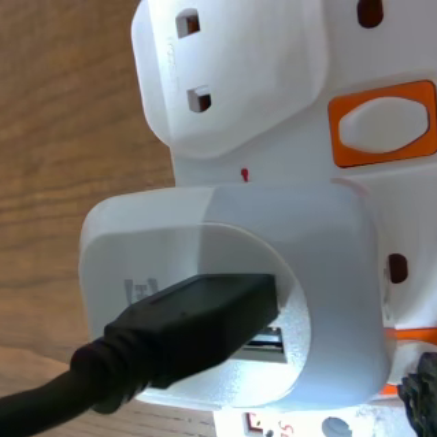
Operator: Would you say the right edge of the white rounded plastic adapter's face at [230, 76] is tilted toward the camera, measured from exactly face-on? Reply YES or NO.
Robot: YES
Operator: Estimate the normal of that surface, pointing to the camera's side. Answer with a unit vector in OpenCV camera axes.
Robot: [-0.40, 0.17, -0.90]
